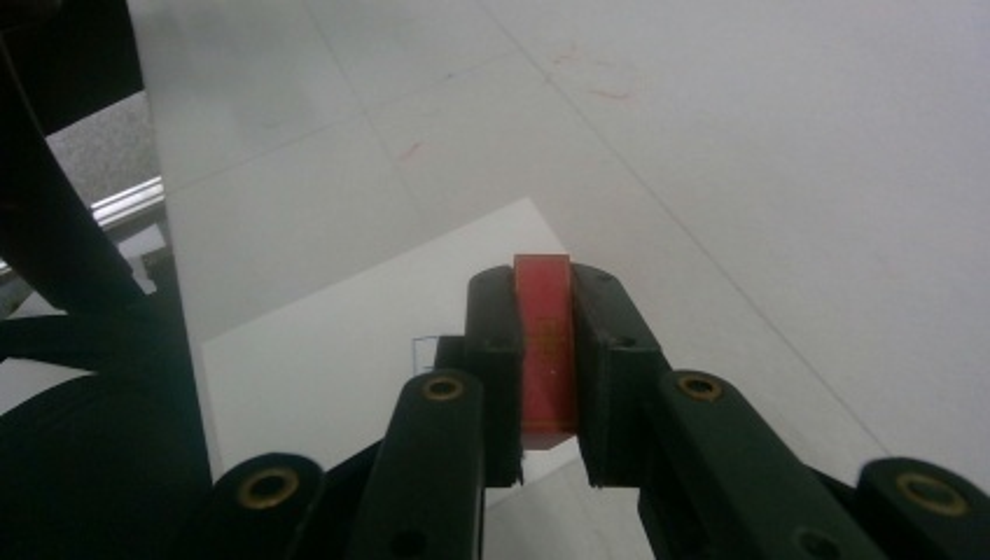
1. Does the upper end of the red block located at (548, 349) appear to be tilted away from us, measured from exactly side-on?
Yep.
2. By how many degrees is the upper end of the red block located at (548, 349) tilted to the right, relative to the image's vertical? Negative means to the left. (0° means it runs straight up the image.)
-3
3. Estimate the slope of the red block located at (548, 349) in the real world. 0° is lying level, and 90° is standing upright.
2°.
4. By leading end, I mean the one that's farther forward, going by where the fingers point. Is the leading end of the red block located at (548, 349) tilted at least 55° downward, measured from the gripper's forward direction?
Nope.
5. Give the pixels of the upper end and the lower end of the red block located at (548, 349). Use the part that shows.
(543, 254) and (553, 449)
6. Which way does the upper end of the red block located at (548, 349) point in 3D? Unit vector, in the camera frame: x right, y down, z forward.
x=0.00, y=-0.88, z=0.48
